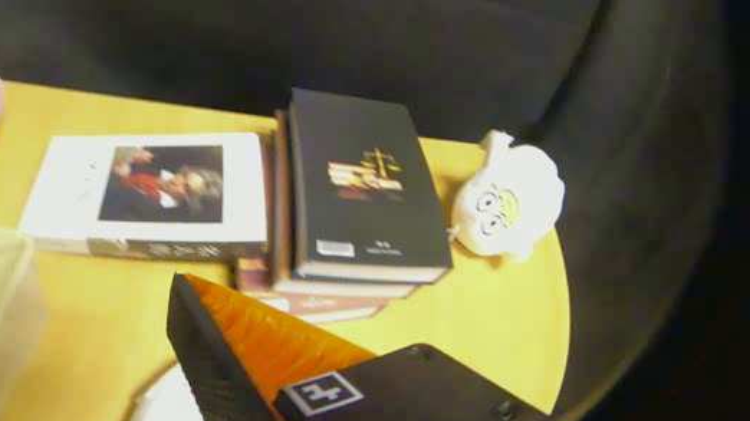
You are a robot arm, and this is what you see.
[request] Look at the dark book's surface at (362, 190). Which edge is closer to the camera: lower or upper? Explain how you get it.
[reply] Normal (right, down, forward): [0.39, -0.61, -0.69]
Result: lower
